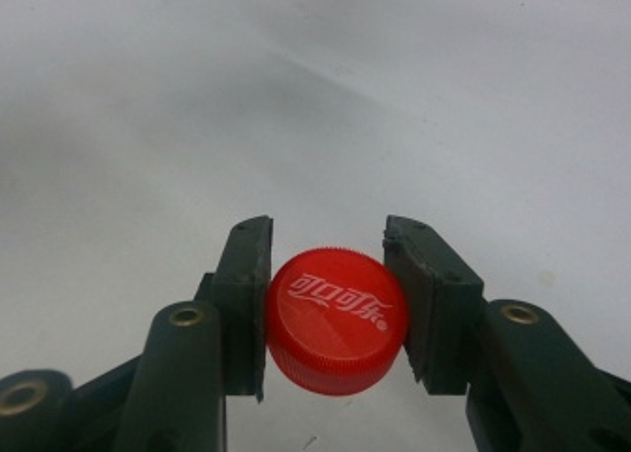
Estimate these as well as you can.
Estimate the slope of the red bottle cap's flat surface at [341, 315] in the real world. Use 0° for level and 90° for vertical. 13 degrees
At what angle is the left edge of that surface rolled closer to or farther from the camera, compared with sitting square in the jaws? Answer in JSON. {"direction": "closer", "degrees": 4}
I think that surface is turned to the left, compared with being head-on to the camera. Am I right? no
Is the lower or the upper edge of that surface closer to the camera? the lower edge
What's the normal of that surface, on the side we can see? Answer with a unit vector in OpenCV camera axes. x=0.12, y=-0.58, z=-0.81
